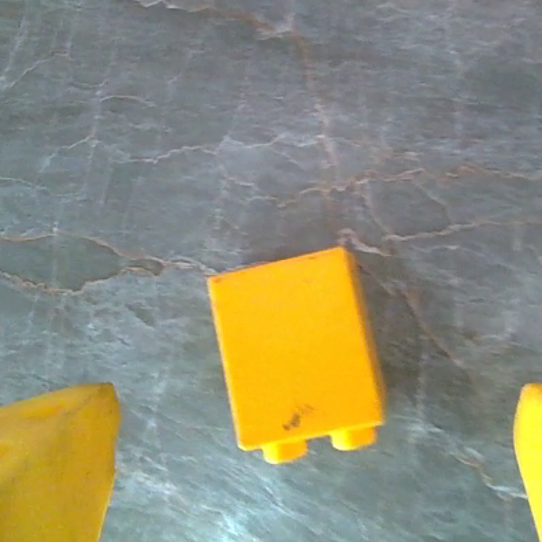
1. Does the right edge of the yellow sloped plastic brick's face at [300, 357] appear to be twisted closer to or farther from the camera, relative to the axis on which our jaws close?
closer to the camera
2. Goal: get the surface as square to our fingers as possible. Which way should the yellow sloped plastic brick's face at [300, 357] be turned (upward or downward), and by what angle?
turn it 34° downward
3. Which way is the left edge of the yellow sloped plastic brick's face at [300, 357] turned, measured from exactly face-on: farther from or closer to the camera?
farther from the camera
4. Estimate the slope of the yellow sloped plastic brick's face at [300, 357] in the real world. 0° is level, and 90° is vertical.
0°
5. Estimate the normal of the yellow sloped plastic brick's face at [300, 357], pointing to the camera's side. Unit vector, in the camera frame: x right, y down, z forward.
(-0.23, -0.03, -0.97)
